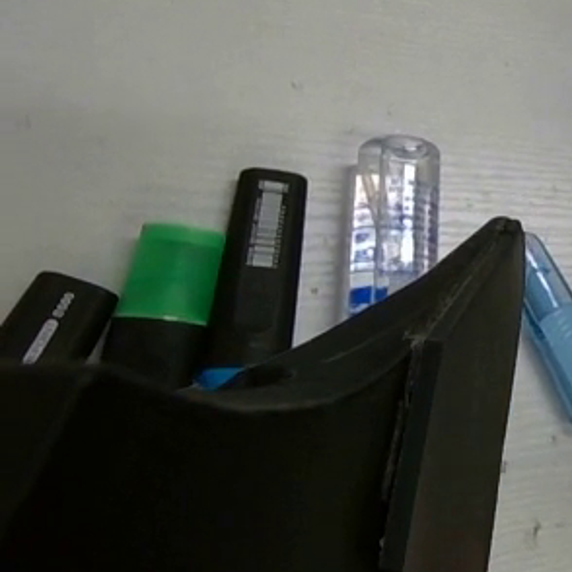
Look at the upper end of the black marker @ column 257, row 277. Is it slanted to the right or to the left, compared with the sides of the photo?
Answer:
to the right
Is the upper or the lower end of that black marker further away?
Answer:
the upper end
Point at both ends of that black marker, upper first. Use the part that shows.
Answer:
column 278, row 171 and column 235, row 390
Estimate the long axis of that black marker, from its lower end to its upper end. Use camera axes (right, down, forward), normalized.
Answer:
(0.13, -0.96, 0.26)
